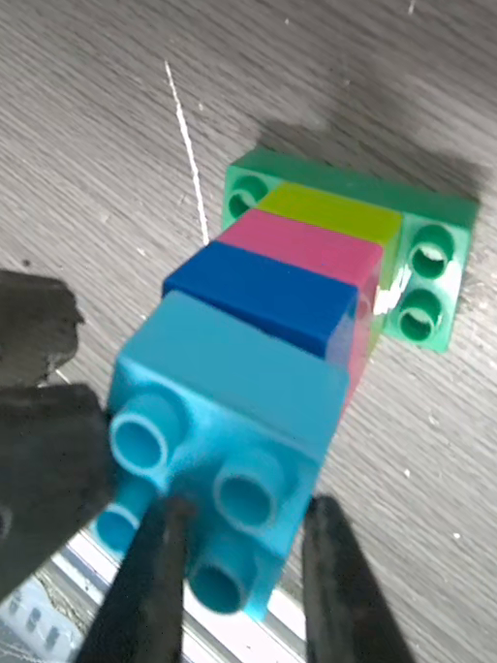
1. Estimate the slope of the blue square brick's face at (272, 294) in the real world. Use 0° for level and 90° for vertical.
90°
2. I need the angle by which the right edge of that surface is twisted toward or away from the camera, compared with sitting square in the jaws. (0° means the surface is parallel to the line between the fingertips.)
Away from the camera by 5°
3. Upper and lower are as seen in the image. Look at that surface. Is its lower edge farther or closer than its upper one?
Closer
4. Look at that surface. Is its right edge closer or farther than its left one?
Farther
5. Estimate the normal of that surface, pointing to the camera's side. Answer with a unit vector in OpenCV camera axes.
[0.09, -0.83, -0.55]
